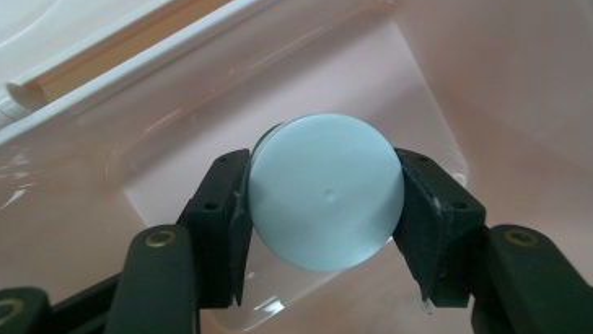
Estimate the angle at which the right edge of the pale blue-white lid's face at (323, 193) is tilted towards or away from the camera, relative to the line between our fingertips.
3 deg away

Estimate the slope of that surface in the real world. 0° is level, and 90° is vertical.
8 deg

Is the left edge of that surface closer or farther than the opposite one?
Closer

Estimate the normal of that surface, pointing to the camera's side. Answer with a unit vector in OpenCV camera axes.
(0.07, 0.05, -1.00)

